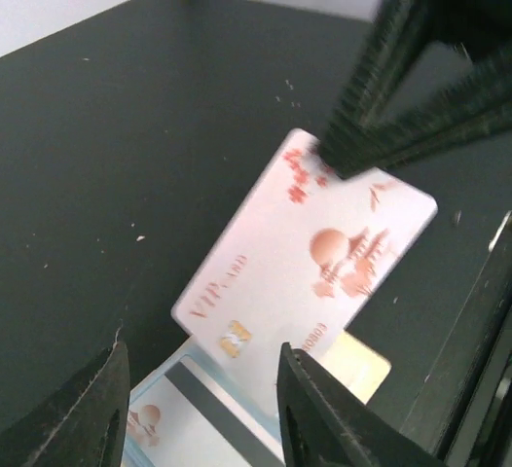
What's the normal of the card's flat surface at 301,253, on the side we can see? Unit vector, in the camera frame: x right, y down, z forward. (-0.38, -0.13, -0.91)
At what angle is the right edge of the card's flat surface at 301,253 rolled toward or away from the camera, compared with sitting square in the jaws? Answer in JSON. {"direction": "toward", "degrees": 30}
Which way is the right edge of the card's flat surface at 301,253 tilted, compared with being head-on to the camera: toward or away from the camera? Toward
